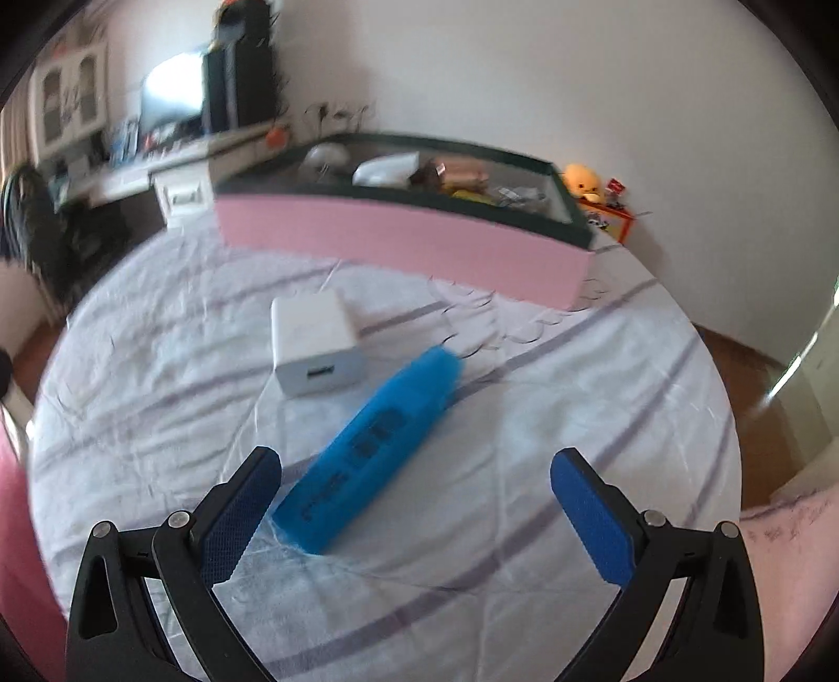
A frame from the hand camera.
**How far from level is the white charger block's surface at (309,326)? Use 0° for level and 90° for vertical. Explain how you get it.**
Normal (right, down, forward): (0.07, -0.73, -0.69)
Up: (0.08, -0.71, -0.70)
Result: 1°

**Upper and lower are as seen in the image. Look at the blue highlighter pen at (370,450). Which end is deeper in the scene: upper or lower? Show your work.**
Ends: upper (451,351); lower (287,545)
Axis, lower to upper (right, down, forward): (0.56, -0.60, 0.57)
Result: Upper

